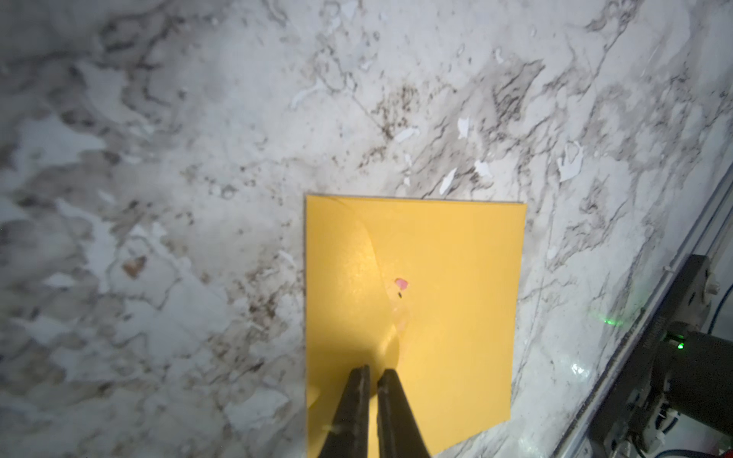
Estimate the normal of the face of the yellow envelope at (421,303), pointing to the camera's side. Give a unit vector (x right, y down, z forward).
x=0.45, y=0.11, z=-0.89
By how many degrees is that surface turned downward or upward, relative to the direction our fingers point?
19 degrees up
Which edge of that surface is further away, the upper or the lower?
lower
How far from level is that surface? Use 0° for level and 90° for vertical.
1 degree
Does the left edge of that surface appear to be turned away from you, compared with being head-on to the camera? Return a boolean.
false
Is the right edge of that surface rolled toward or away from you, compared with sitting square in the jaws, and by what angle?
27 degrees away
